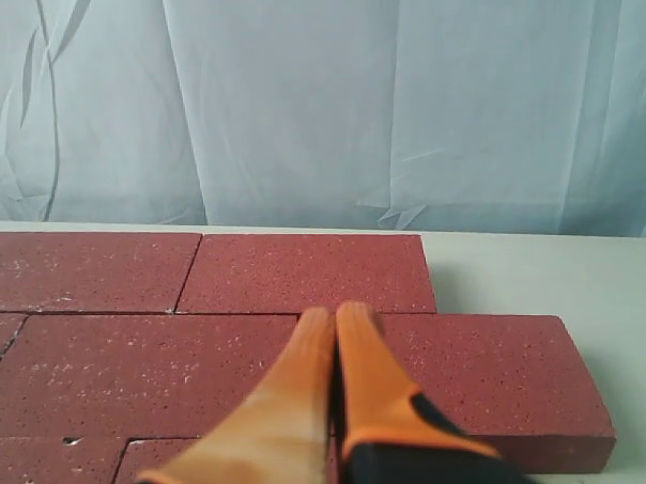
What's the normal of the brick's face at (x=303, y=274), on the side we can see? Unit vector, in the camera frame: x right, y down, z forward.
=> (0.00, -0.80, -0.60)
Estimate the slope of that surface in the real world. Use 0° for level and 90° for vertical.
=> 1 deg
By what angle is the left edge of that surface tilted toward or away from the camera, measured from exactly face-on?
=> Away from the camera by 2 deg
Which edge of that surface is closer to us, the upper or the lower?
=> The lower edge
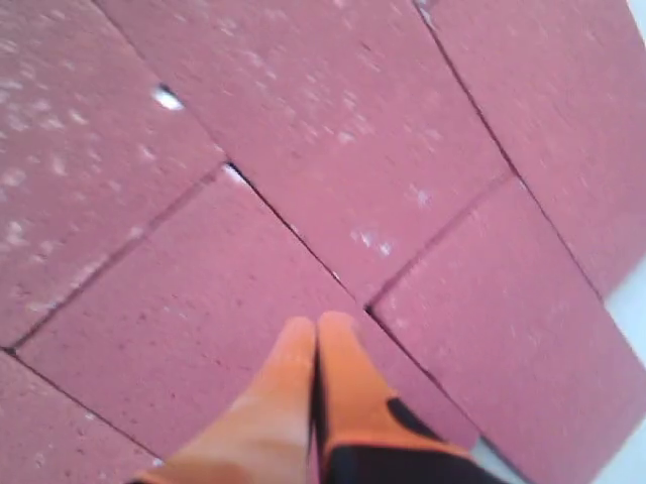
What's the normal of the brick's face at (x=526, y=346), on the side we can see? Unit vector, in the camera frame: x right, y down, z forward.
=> (0.35, 0.21, -0.91)
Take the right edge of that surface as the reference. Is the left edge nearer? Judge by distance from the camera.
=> Yes
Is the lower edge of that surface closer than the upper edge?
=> No
